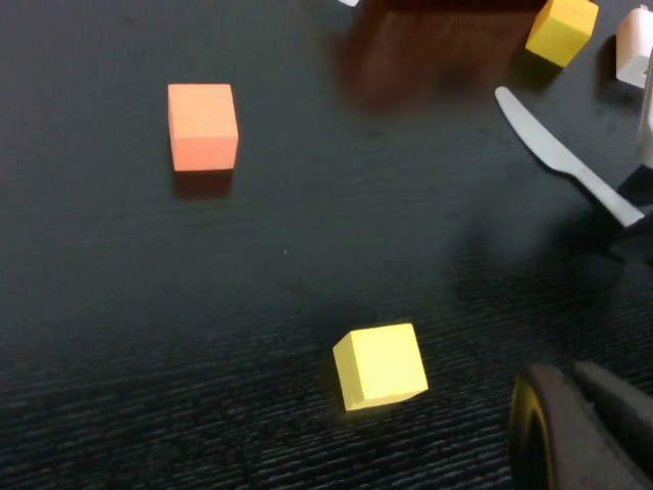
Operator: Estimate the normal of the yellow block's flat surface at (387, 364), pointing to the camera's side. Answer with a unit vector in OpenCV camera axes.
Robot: x=0.22, y=-0.40, z=-0.89
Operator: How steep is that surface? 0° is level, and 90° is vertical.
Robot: 2°
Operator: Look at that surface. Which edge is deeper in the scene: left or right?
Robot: The right edge
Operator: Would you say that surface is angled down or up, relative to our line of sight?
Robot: Up
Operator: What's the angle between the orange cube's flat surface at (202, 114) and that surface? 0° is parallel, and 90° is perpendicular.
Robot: 2°
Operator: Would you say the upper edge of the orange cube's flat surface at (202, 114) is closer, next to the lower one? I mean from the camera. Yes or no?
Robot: No
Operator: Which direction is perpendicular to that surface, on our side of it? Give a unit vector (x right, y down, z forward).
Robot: x=0.19, y=-0.43, z=-0.88
